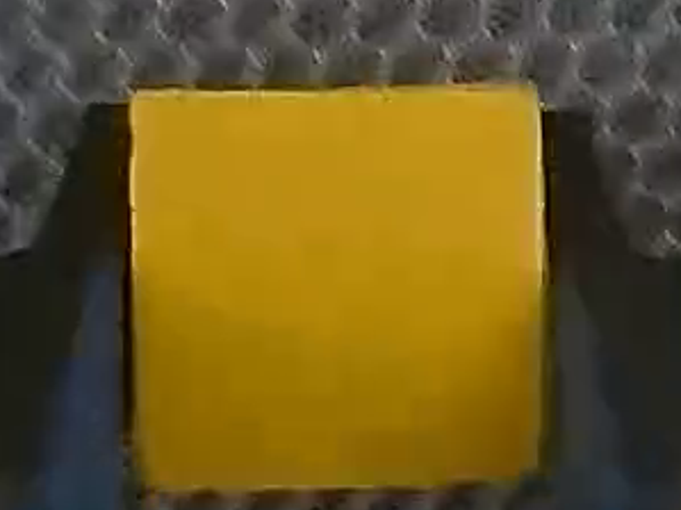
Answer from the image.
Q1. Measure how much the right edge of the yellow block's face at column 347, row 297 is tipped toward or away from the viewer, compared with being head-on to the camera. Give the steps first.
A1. Normal (right, down, forward): [-0.01, 0.17, -0.99]
Result: 1 degree toward.

